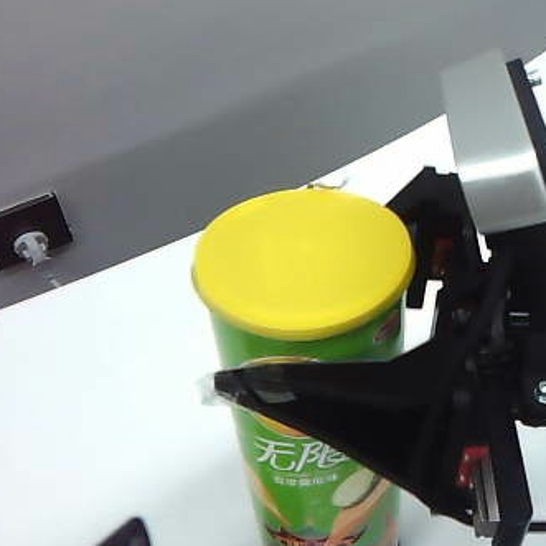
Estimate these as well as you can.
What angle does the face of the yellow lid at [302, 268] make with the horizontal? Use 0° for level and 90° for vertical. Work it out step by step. Normal (right, down, forward): [-0.04, -0.65, -0.76]
Up: [-0.07, -0.59, -0.80]
Result: 5 degrees
